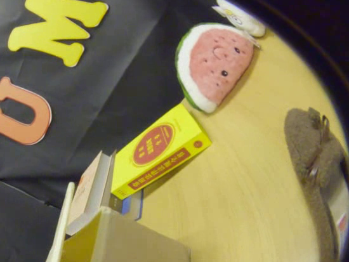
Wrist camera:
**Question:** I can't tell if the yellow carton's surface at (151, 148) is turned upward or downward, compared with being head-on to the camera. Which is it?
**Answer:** Up

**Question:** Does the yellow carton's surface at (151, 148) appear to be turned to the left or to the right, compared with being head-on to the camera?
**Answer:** Left

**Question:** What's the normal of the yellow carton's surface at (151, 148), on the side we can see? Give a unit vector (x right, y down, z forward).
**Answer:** [-0.59, -0.63, -0.51]

